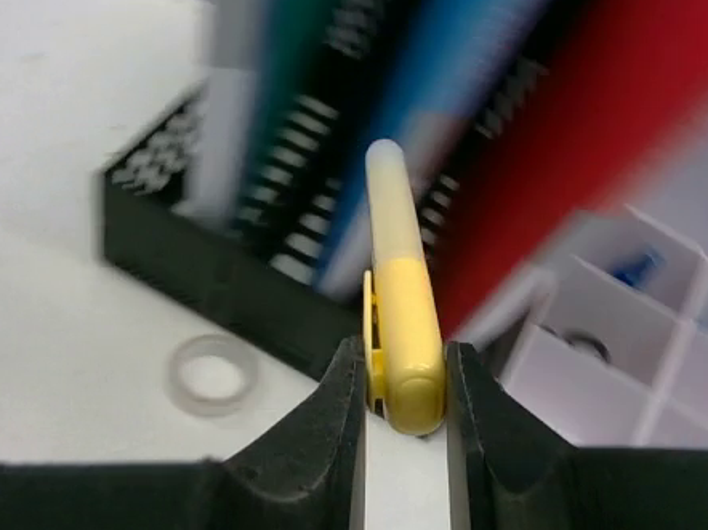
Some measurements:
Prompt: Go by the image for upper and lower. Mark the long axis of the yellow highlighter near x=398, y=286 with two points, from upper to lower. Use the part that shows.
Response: x=382, y=140 and x=414, y=435

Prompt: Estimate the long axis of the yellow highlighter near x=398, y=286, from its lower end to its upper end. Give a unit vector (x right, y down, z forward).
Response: [-0.01, -0.61, 0.79]

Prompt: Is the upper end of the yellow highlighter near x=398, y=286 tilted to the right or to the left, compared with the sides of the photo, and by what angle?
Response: 6 deg left

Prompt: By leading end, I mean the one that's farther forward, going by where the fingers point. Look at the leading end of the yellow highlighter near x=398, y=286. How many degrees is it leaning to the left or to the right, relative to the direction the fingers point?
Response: 5 deg left

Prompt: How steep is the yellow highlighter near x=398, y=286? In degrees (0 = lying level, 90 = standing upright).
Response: 18 deg

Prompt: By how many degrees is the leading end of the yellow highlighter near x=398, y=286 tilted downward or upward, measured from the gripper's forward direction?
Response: 11 deg down

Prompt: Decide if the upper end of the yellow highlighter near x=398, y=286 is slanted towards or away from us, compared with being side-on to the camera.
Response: Away

